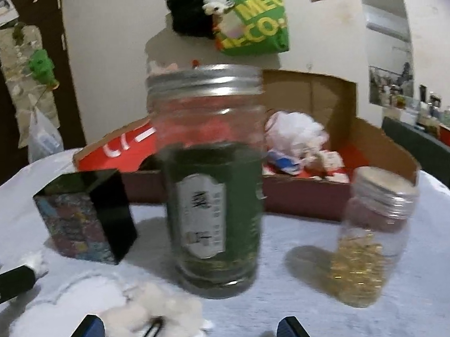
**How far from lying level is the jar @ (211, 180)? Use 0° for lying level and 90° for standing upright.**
85 degrees

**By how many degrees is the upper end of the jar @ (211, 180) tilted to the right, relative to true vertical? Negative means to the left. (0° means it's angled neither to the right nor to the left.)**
1

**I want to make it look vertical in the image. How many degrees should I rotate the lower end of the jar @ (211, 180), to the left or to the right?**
turn it to the left by 4 degrees

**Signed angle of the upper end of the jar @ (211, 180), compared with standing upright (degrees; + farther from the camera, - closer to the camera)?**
5

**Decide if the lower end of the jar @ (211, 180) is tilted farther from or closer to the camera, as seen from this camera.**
farther from the camera

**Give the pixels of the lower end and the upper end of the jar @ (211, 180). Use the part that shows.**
(217, 297) and (202, 65)

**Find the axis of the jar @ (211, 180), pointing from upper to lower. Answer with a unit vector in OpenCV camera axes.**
[0.03, 0.96, 0.26]

